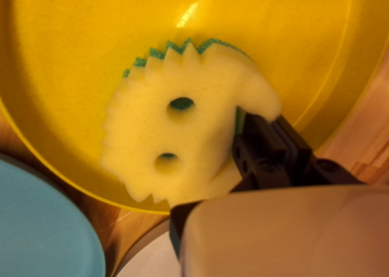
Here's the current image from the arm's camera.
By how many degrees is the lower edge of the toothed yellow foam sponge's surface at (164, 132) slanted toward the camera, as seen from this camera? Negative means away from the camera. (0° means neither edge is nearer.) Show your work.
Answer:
Normal (right, down, forward): (0.16, 0.45, -0.88)
Result: -25
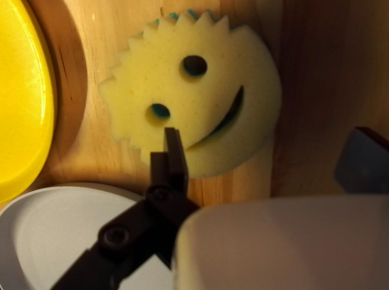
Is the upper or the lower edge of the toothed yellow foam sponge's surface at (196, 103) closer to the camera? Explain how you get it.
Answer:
Normal (right, down, forward): (-0.06, 0.42, -0.91)
Result: the upper edge
